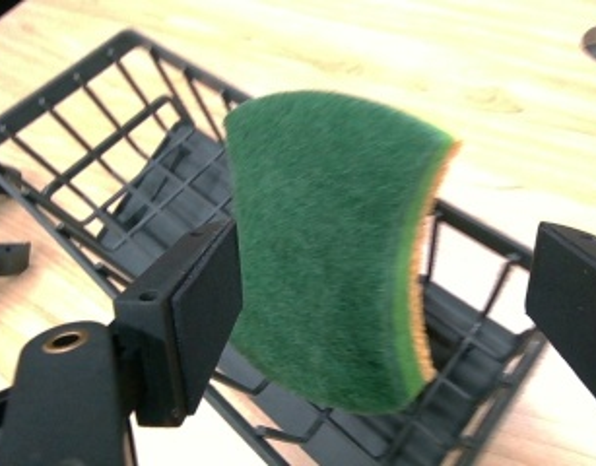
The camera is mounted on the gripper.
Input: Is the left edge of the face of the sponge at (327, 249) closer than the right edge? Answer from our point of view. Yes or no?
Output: No.
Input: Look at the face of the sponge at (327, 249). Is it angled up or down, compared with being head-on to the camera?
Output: Down.
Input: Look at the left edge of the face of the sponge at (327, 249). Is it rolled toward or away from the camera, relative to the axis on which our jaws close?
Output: Away.
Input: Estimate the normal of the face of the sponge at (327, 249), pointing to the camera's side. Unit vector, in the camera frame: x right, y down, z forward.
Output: (-0.57, 0.16, -0.81)
